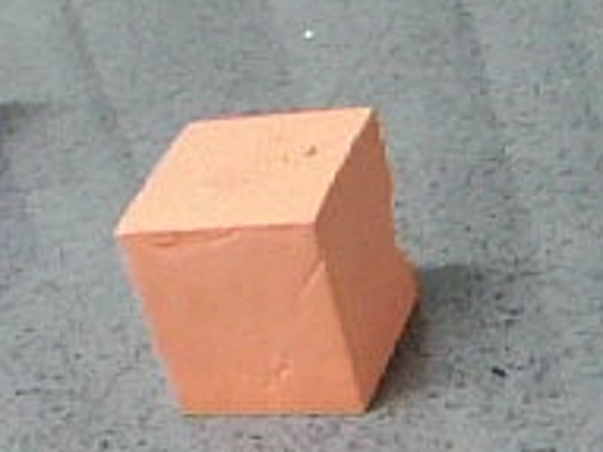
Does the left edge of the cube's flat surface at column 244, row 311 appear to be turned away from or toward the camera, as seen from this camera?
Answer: Away from the camera.
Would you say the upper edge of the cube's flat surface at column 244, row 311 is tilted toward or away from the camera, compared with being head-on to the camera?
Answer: Toward the camera.
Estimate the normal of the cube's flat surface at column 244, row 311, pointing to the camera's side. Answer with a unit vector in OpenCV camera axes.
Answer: [-0.30, 0.50, -0.81]
